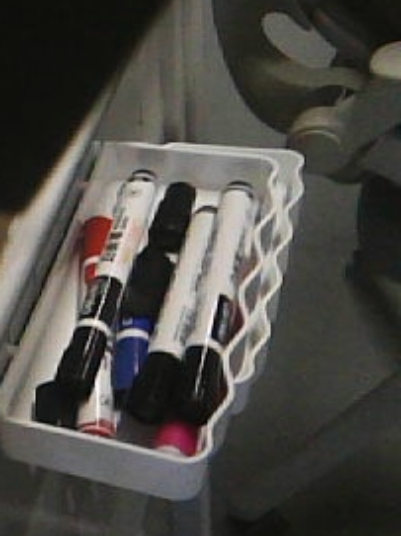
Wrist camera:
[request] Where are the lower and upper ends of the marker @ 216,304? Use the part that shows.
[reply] 192,423 and 242,183
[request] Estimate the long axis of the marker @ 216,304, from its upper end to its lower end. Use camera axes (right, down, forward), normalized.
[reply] x=-0.13, y=0.65, z=-0.75
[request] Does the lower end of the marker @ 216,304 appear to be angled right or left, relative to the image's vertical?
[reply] left
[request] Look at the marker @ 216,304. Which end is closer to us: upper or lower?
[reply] the lower end
